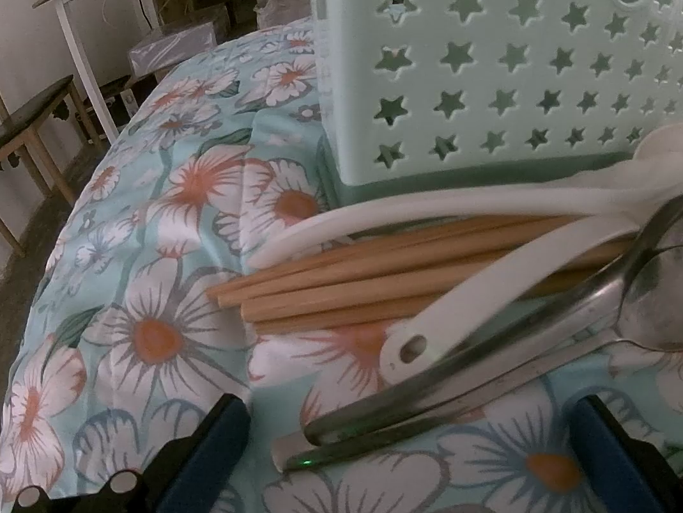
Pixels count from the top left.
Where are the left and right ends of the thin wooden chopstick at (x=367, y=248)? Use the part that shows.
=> (x=205, y=290) and (x=532, y=212)
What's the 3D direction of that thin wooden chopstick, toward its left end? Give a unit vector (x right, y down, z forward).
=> (-0.95, 0.23, 0.19)
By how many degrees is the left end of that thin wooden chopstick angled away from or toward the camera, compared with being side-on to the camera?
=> 8° away from the camera
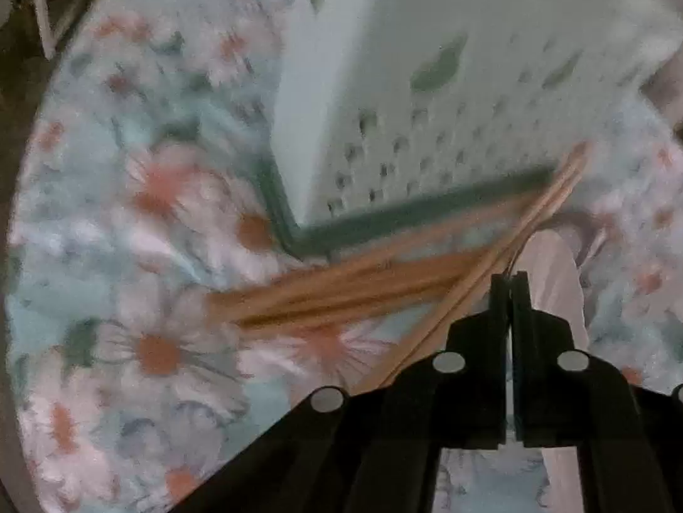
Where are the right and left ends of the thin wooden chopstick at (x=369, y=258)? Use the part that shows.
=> (x=533, y=194) and (x=209, y=318)
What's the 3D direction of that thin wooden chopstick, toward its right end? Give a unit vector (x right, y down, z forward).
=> (0.91, -0.34, 0.24)
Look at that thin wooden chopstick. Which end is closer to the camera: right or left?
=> the left end
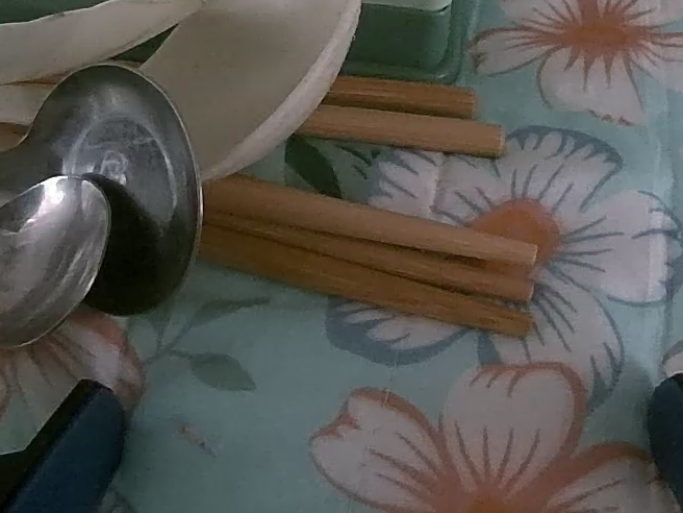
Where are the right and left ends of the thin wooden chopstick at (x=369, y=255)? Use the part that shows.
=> (x=532, y=292) and (x=207, y=216)
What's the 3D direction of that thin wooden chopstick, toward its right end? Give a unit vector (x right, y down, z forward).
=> (0.97, 0.23, -0.11)
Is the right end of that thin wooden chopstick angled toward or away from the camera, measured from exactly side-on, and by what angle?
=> 4° toward the camera
